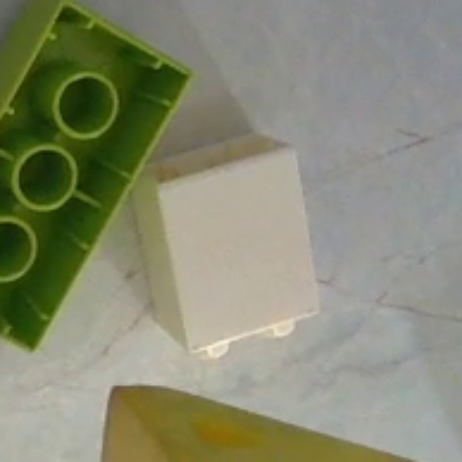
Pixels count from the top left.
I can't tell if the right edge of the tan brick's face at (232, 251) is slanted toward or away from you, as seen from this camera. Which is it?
Away.

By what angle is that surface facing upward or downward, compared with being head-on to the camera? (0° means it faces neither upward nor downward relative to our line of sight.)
20 degrees down.

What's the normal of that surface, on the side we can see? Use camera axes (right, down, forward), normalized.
x=0.50, y=0.27, z=-0.82

